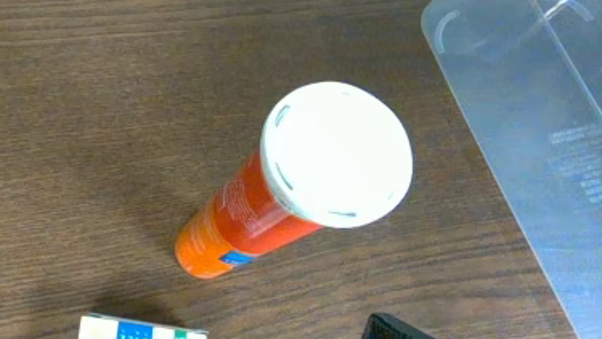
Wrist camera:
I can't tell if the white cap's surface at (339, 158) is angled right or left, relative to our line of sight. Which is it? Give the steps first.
Normal (right, down, forward): x=0.35, y=-0.31, z=-0.88
Result: right
